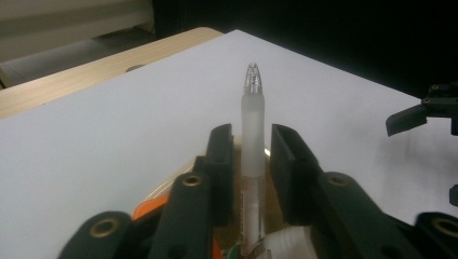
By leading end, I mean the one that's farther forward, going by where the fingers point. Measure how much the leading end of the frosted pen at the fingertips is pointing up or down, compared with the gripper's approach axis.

65° up.

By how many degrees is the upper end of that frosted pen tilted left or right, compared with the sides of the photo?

0°.

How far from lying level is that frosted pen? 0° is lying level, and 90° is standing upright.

39°.

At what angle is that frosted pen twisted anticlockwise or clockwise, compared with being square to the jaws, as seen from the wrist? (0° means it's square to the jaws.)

1° clockwise.

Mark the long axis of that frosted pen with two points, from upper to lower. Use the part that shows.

254,64 and 254,258

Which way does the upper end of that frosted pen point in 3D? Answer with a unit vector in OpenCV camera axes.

x=0.01, y=-0.99, z=0.13

